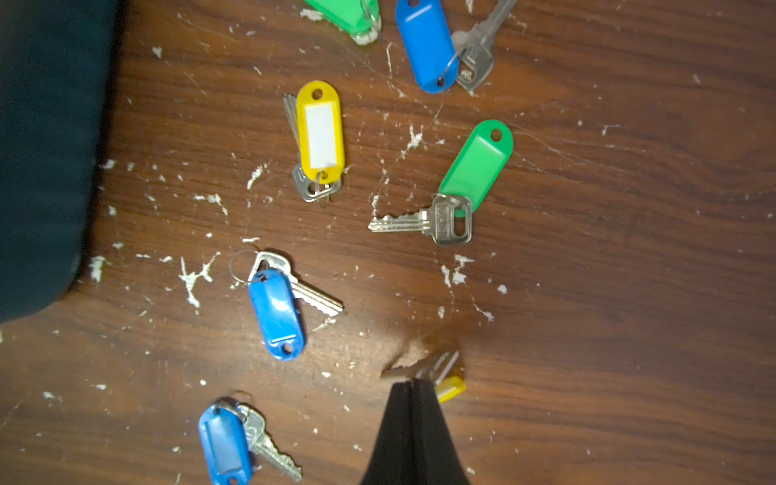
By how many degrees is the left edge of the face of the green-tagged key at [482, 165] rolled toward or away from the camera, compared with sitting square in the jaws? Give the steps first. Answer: Normal (right, down, forward): x=-0.15, y=0.05, z=-0.99
Line between the fingertips: x=1.00, y=0.01, z=-0.05
Result: away from the camera by 5°
